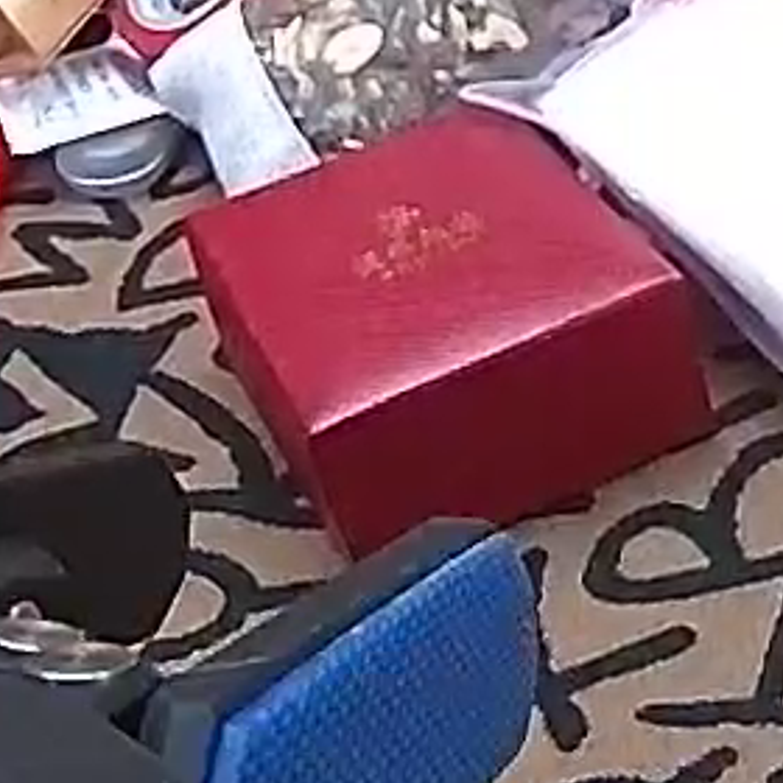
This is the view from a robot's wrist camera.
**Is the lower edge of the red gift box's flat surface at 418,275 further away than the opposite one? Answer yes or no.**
No.

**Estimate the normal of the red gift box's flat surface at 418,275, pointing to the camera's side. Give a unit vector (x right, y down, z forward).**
x=-0.26, y=-0.76, z=-0.60

